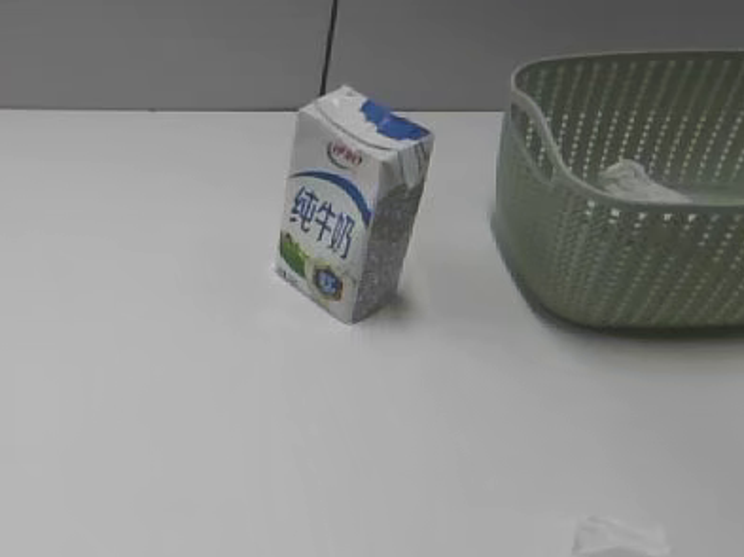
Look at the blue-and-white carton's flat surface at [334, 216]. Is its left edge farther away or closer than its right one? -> Farther away.
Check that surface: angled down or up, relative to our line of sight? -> Down.
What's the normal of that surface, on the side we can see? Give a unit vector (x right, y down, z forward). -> x=-0.70, y=0.28, z=-0.66
